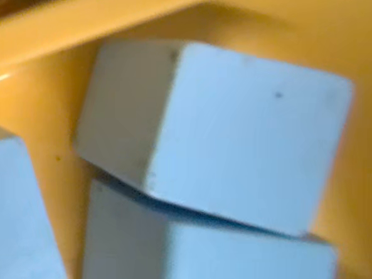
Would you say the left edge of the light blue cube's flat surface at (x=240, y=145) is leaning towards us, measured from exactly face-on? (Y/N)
Y

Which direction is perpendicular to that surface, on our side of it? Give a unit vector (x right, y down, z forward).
x=0.56, y=0.23, z=-0.80

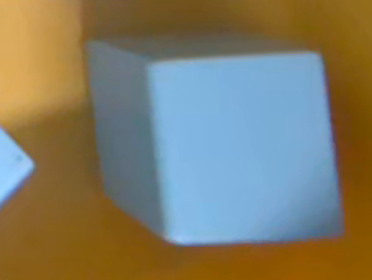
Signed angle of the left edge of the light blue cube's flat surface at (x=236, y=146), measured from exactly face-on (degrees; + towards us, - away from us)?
25

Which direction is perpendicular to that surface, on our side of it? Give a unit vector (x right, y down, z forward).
x=0.38, y=0.21, z=-0.90

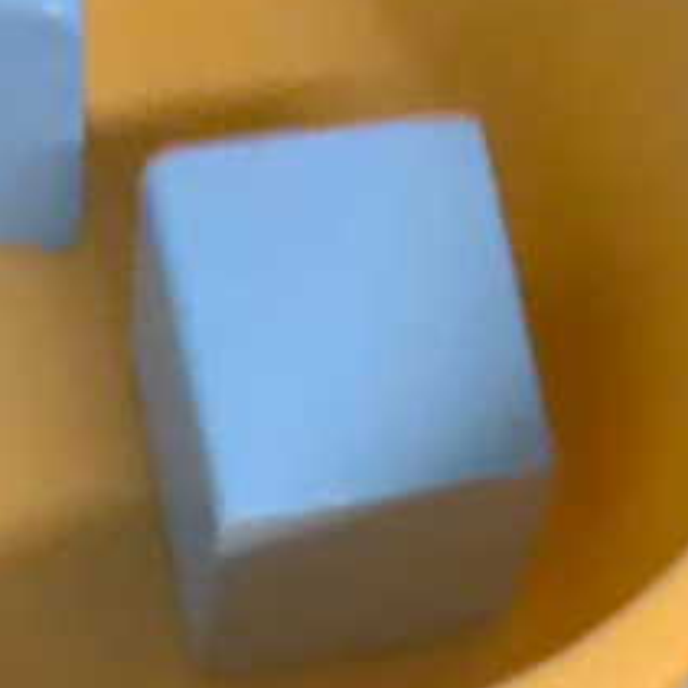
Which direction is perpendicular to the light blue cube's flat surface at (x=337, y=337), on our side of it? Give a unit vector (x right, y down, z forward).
x=0.08, y=-0.46, z=-0.88

